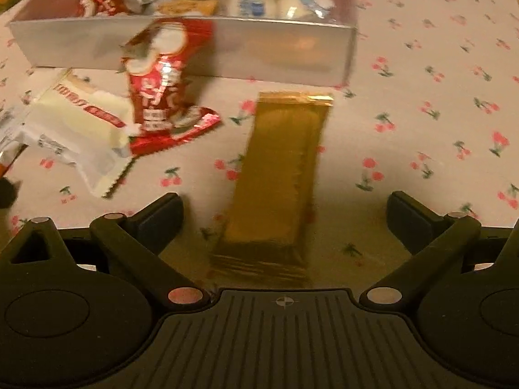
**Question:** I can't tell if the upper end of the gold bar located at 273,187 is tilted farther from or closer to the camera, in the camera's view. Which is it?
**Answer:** Farther

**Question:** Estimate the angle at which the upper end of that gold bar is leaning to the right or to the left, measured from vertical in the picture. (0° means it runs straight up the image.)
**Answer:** 11° right

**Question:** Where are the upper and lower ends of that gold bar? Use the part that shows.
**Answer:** 293,87 and 253,287

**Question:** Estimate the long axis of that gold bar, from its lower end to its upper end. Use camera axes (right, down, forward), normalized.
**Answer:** [0.20, -0.90, 0.39]

